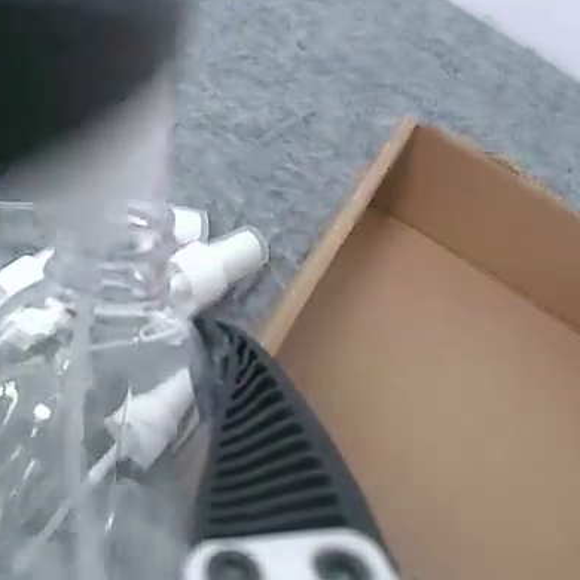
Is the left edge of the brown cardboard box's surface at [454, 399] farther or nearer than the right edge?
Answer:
nearer
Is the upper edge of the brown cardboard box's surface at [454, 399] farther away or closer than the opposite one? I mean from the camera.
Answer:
farther away
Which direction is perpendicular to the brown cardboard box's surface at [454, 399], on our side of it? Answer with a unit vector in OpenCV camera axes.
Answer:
[0.35, -0.45, -0.82]
